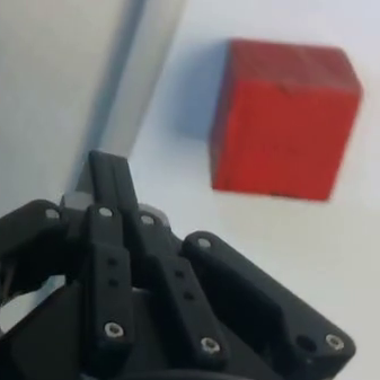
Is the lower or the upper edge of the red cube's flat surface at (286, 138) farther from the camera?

the lower edge

